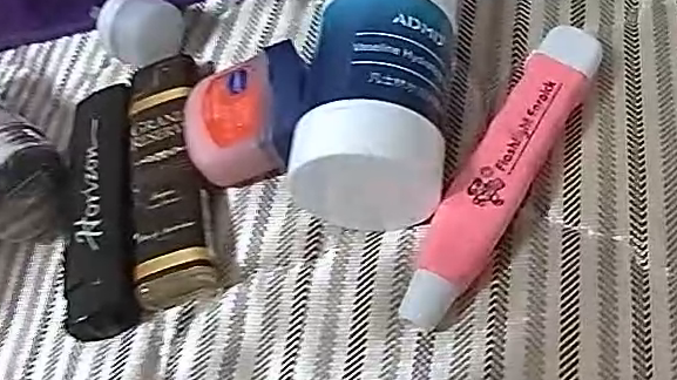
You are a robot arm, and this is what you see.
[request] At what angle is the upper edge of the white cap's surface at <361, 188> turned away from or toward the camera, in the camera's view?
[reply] Toward by 58 degrees.
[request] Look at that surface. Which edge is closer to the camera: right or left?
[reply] Right.
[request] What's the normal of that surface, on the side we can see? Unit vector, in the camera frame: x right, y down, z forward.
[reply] [-0.14, 0.84, -0.53]
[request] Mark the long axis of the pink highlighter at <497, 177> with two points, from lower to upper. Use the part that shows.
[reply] <414, 326> and <582, 29>
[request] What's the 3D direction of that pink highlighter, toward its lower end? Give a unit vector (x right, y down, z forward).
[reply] [-0.52, 0.81, -0.27]
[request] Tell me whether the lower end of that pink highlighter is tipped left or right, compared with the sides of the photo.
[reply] Left.
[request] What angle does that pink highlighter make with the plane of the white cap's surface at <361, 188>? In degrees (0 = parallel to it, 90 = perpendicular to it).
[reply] 63 degrees.
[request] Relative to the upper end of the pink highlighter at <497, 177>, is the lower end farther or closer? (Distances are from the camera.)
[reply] Closer.
